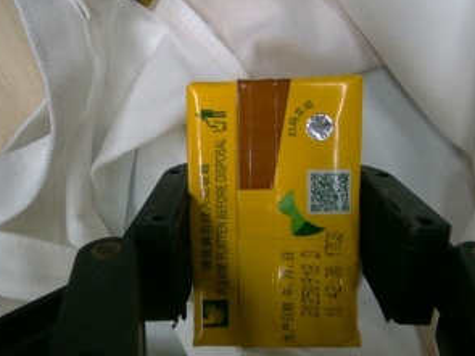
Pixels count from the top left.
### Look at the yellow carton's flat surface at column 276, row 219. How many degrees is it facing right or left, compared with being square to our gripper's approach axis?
2° left

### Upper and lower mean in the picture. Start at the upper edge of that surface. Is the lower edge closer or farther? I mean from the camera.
Farther

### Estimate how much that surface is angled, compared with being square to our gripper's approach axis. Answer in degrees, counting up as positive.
12

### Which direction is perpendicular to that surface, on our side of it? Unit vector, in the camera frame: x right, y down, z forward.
[-0.04, 0.14, -0.99]

